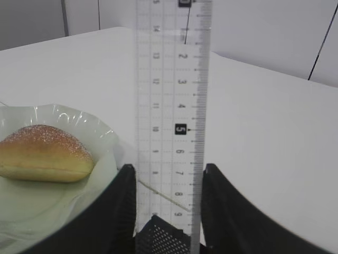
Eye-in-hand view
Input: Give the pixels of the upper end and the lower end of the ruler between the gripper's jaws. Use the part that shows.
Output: (173, 0) and (170, 252)
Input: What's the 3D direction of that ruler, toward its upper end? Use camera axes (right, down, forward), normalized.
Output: (0.01, -0.96, -0.30)
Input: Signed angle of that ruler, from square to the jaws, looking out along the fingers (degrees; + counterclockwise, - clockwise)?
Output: -1
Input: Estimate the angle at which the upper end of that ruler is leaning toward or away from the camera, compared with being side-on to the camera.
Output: 21 degrees toward the camera
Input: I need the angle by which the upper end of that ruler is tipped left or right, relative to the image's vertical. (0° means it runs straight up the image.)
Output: 1 degree right
